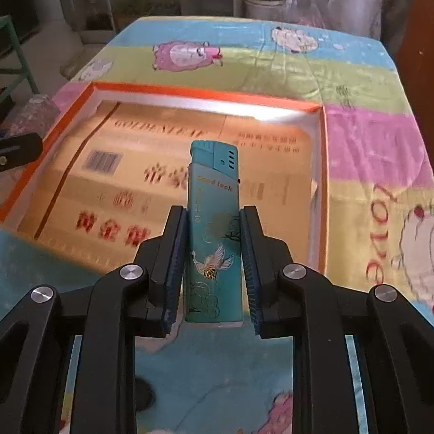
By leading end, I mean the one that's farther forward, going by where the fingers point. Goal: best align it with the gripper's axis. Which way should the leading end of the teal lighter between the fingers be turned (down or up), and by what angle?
Turn it 43° down.
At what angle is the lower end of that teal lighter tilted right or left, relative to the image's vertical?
0°.
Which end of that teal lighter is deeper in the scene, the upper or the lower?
The upper end.
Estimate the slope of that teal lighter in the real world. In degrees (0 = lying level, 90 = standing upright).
14°.
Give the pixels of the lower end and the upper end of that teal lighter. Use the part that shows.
[213, 324] and [214, 140]
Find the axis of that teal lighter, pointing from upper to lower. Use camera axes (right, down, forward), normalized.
[0.00, 0.96, -0.29]
